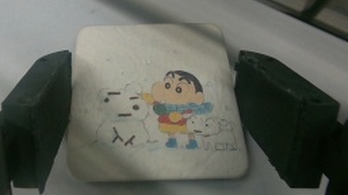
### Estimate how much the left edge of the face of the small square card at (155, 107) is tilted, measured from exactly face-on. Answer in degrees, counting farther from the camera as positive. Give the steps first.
Normal (right, down, forward): x=0.12, y=-0.34, z=-0.93
Result: -4

